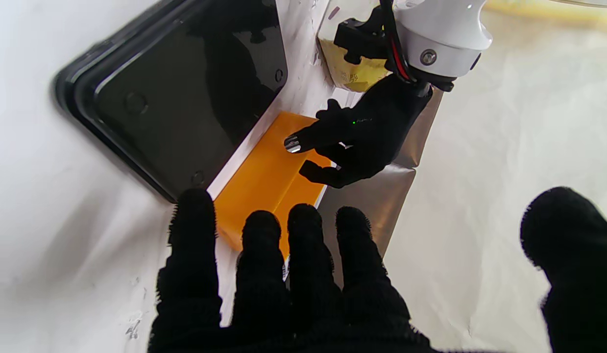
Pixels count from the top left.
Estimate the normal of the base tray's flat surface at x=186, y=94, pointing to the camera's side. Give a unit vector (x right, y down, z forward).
(0.89, 0.31, -0.33)
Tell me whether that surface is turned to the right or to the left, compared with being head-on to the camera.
Right.
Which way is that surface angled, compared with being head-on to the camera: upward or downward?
Down.
